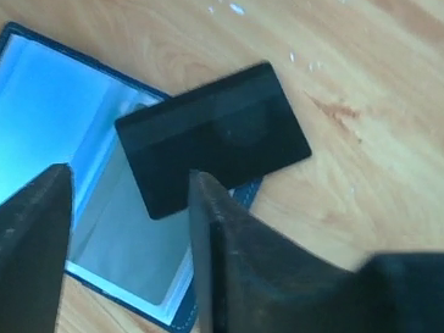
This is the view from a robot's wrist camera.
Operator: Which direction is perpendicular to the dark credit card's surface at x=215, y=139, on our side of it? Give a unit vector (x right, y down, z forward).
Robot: (0.10, -0.08, -0.99)
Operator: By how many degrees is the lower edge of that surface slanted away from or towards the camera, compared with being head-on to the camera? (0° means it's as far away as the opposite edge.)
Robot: Towards by 7°
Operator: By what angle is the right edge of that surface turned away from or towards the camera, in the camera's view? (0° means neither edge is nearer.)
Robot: Away by 5°
